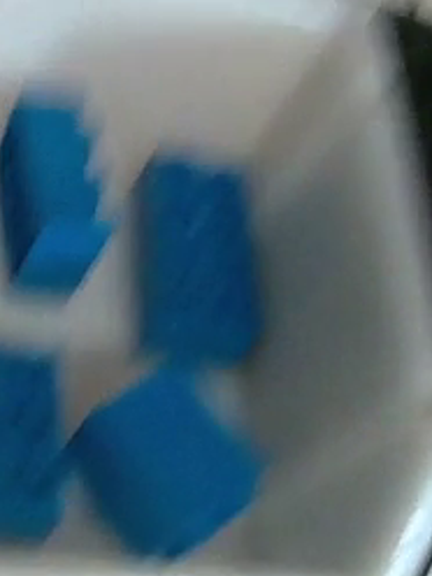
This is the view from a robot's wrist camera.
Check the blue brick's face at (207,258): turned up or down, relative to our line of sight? up
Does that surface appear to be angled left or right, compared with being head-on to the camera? right
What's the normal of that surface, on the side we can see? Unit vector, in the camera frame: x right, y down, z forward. x=0.46, y=-0.52, z=-0.72
